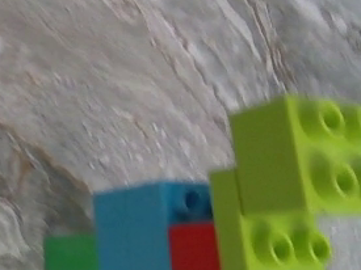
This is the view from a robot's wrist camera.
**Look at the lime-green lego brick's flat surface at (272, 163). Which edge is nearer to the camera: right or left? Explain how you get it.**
Normal (right, down, forward): x=-0.72, y=-0.11, z=-0.69
Result: right

